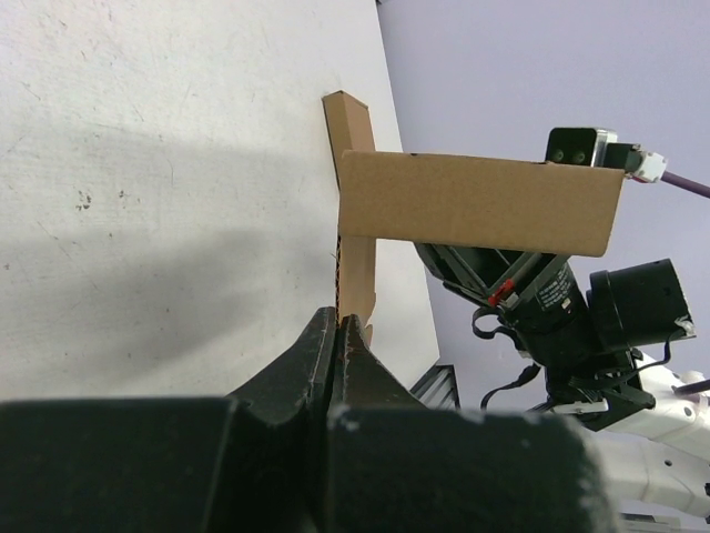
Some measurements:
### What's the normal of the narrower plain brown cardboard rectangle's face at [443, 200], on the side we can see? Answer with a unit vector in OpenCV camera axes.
x=-0.12, y=0.17, z=-0.98

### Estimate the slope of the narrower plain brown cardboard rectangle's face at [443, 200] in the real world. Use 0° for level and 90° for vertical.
73°

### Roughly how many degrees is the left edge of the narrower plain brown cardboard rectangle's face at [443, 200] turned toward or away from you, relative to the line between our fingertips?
Away by 6°

